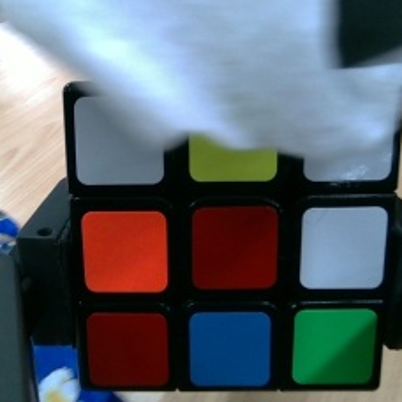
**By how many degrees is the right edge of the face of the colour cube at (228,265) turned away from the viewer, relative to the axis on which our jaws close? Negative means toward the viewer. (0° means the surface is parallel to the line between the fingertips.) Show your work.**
Normal (right, down, forward): (0.03, 0.17, -0.98)
Line between the fingertips: (1.00, 0.00, 0.07)
Result: -2

